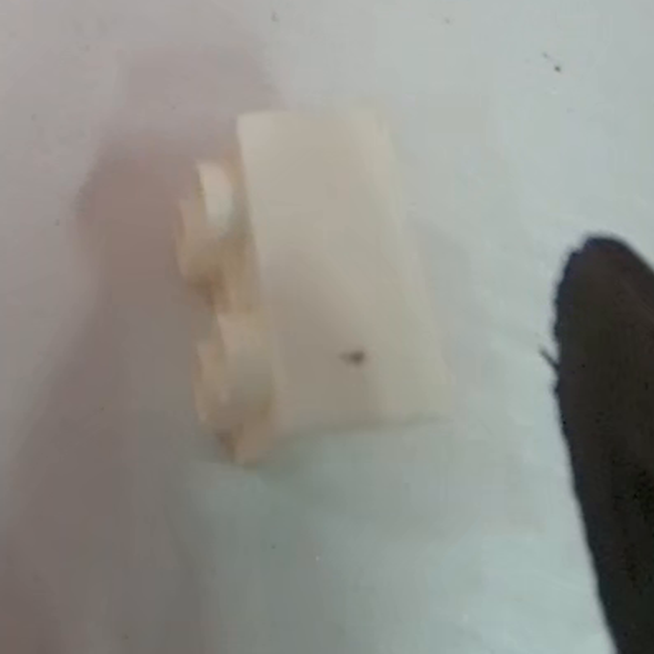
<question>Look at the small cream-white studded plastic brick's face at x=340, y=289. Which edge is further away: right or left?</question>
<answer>Right</answer>
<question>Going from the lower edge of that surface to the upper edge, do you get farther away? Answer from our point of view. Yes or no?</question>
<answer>Yes</answer>
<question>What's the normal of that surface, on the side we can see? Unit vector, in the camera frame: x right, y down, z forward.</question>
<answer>(0.25, -0.18, -0.95)</answer>
